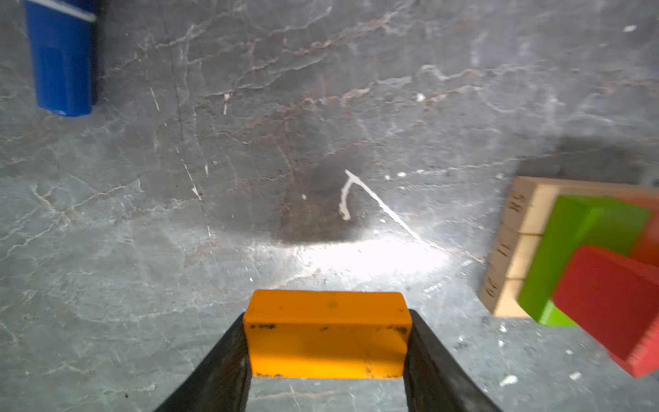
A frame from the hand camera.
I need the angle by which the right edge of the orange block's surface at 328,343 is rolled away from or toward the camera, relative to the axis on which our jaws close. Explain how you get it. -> Normal (right, down, forward): [0.00, 0.36, -0.93]
Line between the fingertips: [1.00, 0.00, 0.01]
Result: 1° toward
